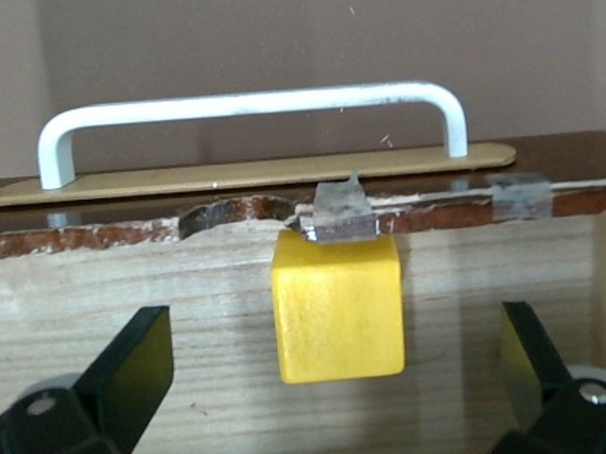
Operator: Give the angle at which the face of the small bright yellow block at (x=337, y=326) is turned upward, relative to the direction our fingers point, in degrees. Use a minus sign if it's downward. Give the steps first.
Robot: Normal (right, down, forward): [-0.03, 0.44, -0.90]
Fingers: [0.11, -0.32, 0.94]
Result: -8
